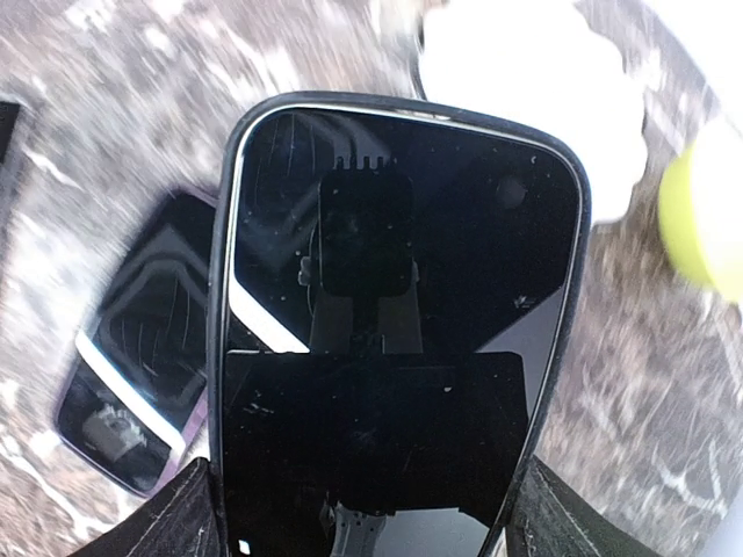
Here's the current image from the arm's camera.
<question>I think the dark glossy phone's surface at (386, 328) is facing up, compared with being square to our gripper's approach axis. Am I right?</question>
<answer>Yes</answer>
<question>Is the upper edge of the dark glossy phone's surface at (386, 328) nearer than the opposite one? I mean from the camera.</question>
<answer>Yes</answer>
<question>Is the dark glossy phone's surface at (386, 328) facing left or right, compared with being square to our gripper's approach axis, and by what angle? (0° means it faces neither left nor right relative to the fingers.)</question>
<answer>Right by 1 degree</answer>
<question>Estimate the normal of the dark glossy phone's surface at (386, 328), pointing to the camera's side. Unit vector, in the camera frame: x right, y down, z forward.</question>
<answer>(0.04, 0.13, -0.99)</answer>
